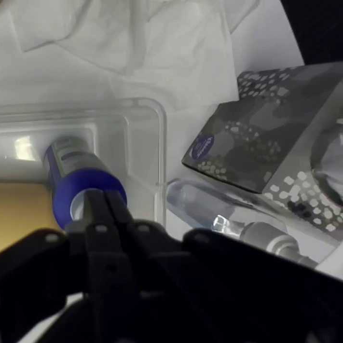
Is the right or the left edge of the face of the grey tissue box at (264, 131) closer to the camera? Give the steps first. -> Normal (right, down, forward): [-0.74, -0.48, -0.47]
Result: right
